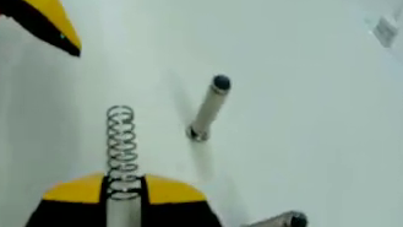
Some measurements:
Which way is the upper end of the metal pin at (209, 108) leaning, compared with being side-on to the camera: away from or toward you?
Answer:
toward
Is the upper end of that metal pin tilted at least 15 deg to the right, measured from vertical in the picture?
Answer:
yep
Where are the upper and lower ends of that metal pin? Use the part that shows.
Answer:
(224, 76) and (193, 140)
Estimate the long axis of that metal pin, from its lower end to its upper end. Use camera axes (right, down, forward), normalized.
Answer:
(0.24, -0.52, -0.82)
